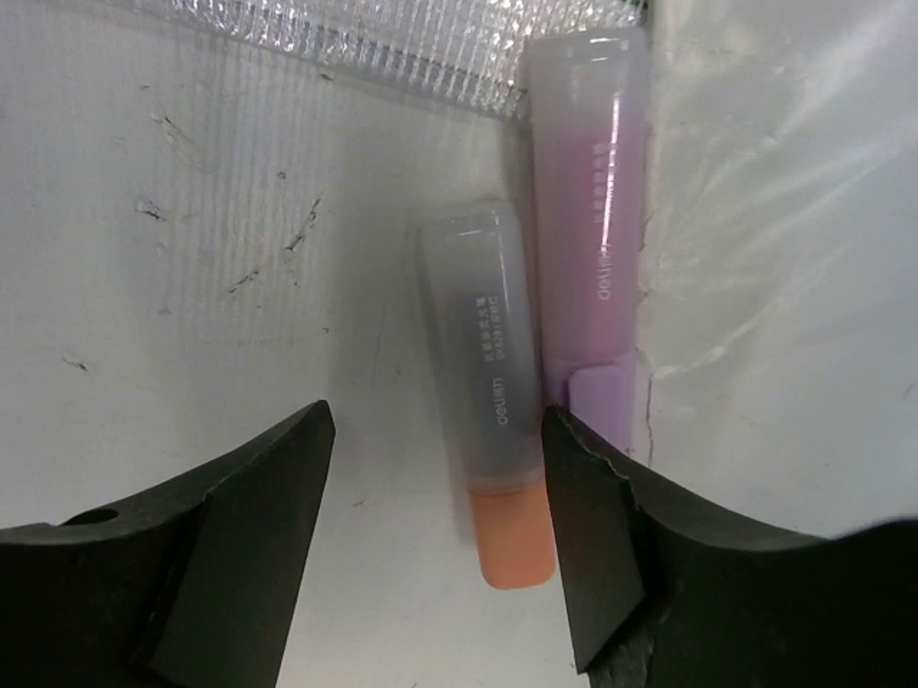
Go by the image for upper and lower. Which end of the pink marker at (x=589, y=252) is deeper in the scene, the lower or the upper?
lower

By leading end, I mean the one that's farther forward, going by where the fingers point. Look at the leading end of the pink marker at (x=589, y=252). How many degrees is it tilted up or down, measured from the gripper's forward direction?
62° up

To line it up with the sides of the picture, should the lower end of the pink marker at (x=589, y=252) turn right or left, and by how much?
0°

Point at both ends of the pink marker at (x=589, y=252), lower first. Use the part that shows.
(x=589, y=449) and (x=588, y=31)

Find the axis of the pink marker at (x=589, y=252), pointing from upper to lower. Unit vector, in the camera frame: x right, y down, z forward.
(0.09, 0.93, 0.37)

